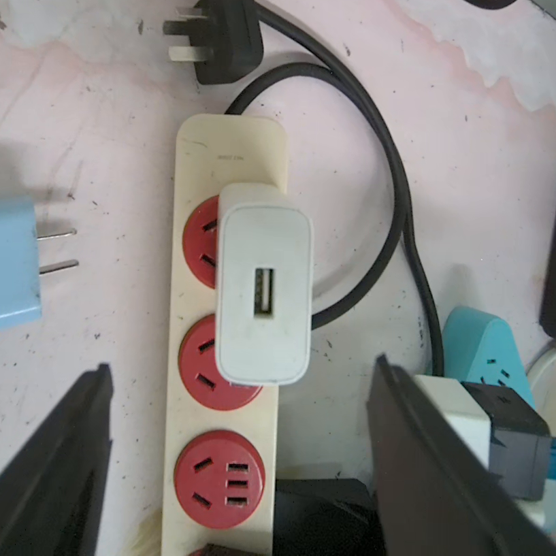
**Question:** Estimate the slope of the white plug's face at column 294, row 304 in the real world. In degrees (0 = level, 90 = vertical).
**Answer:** 29°

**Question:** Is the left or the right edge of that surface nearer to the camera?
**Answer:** Left

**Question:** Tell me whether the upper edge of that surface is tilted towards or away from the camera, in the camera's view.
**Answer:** Towards

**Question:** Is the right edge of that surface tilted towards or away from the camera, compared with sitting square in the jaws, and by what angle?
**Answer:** 2° away

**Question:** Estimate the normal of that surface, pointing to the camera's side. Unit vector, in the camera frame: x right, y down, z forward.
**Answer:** [0.11, 0.27, -0.96]

